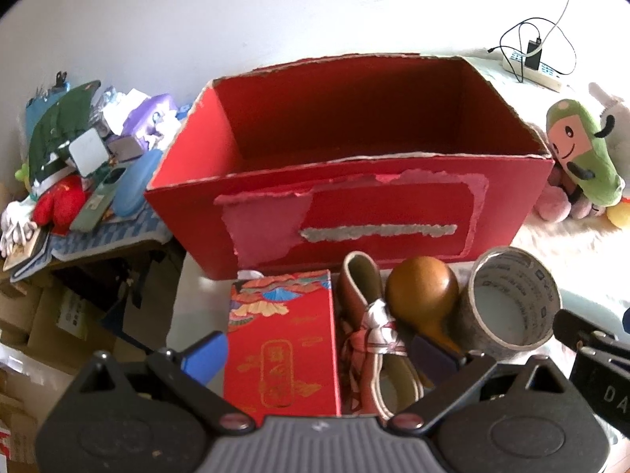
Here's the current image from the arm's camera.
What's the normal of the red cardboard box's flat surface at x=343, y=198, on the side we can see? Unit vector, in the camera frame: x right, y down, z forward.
(-0.01, 0.79, -0.61)

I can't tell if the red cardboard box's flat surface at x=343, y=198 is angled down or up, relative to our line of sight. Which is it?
Down.

